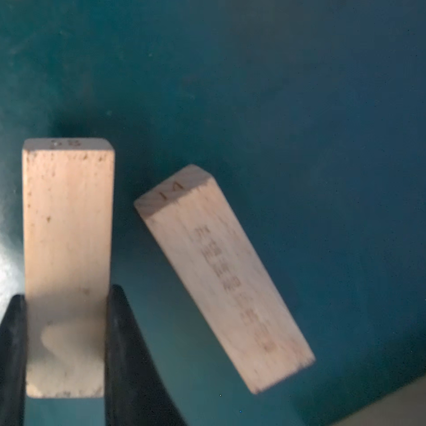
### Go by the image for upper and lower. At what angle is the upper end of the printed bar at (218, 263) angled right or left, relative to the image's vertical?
left by 29°

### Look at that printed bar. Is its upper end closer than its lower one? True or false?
true

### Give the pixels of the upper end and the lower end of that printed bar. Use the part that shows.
(169, 175) and (286, 385)

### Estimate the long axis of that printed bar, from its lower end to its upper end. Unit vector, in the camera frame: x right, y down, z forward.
(-0.36, -0.76, -0.54)

